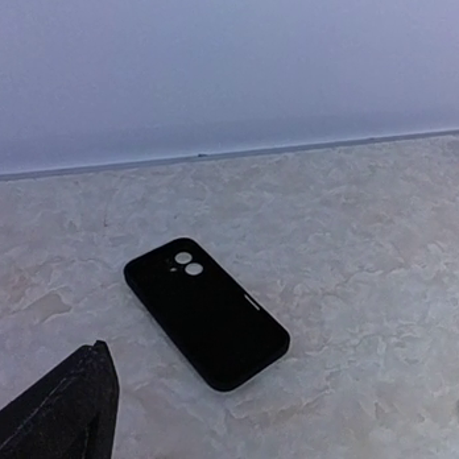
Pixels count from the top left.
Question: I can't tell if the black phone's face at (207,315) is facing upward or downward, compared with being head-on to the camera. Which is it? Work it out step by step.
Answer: Normal (right, down, forward): x=-0.01, y=-0.72, z=-0.70
Result: up

